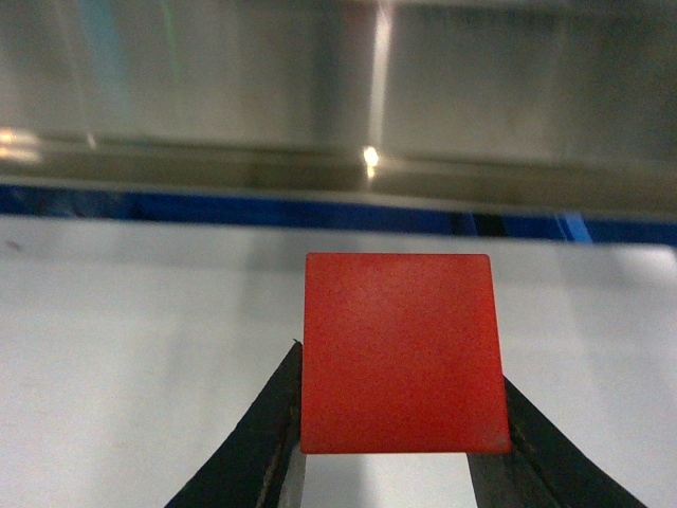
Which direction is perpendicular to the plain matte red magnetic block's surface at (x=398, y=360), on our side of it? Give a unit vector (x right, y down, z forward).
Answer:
(-0.04, -0.33, -0.94)
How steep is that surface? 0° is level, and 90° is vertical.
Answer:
17°.
